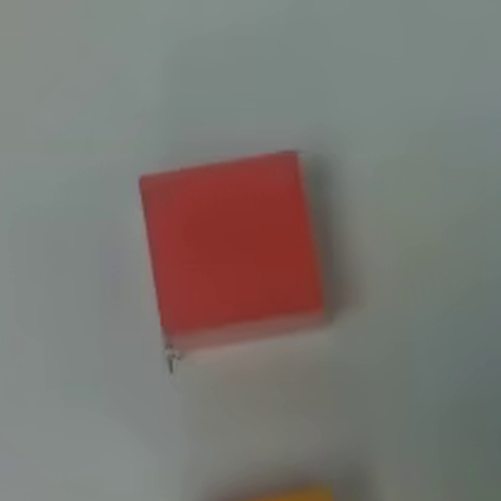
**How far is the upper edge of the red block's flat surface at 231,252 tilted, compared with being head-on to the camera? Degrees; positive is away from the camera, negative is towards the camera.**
16

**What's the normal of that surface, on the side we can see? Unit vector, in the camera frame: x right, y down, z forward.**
x=-0.02, y=-0.28, z=-0.96

